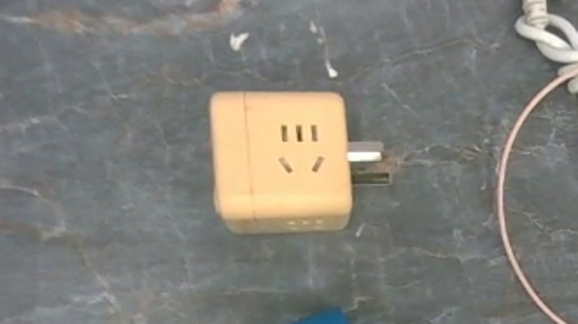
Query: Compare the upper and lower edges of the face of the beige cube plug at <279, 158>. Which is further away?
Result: upper
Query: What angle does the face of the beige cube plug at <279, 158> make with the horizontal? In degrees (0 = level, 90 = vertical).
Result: 1°
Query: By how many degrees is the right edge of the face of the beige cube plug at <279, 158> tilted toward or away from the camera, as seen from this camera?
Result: toward by 1°
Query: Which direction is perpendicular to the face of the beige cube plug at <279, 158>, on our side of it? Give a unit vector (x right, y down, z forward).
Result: (0.00, -0.24, -0.97)
